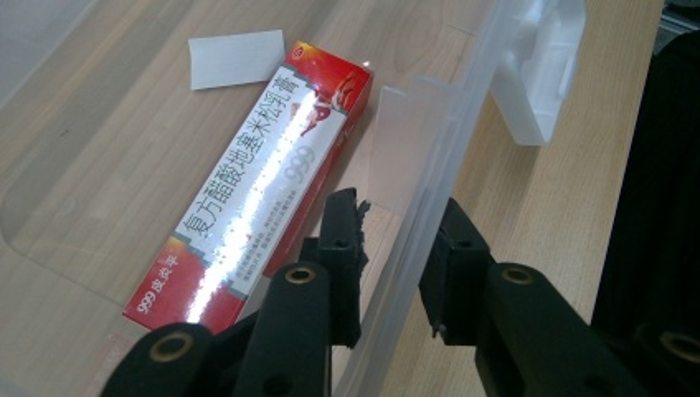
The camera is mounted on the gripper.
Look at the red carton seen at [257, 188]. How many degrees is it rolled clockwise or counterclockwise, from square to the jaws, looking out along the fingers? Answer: 31° clockwise
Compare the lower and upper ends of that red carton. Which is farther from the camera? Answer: Upper
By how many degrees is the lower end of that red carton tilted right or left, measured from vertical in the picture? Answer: 31° left
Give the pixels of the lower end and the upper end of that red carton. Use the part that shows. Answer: [169, 337] and [339, 52]
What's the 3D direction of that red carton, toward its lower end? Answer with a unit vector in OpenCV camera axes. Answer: (-0.44, 0.85, -0.28)
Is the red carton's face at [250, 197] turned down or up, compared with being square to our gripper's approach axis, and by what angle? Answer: 35° up
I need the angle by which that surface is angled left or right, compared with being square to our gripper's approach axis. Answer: 3° right
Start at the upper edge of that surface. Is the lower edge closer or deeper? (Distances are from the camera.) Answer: Closer
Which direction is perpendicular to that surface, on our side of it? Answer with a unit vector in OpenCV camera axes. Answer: (0.04, -0.29, -0.96)
